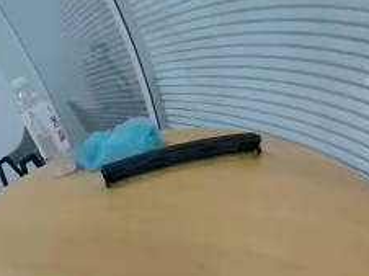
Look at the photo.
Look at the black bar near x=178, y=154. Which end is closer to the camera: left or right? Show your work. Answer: Ends: right x=261, y=141; left x=102, y=175
Axis, left to right (right, down, forward): x=0.95, y=-0.22, z=0.20
Result: left
